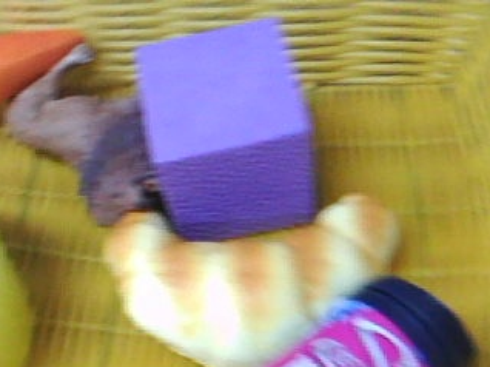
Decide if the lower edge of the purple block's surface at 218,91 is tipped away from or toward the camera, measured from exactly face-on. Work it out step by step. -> Normal (right, down, forward): x=-0.09, y=-0.62, z=-0.78
Result: toward the camera
